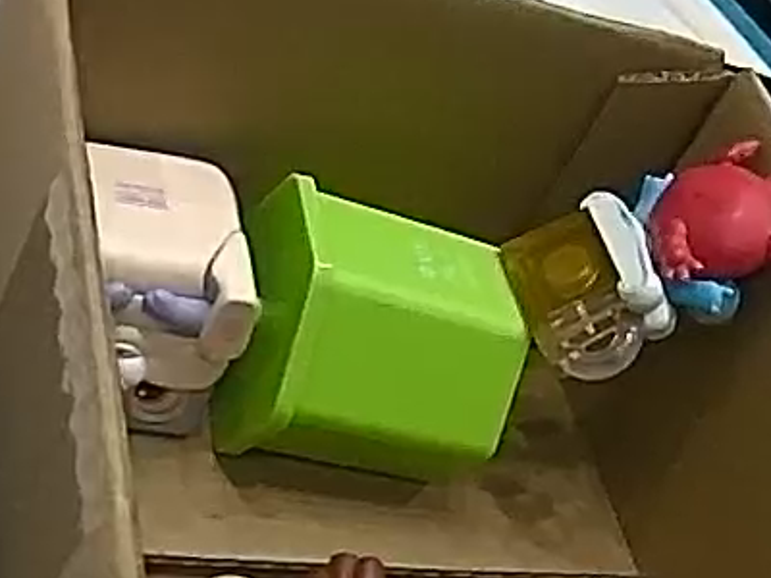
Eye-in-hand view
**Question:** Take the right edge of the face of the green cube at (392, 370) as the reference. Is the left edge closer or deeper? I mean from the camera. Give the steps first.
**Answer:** Normal (right, down, forward): (0.36, 0.24, -0.90)
Result: Closer.

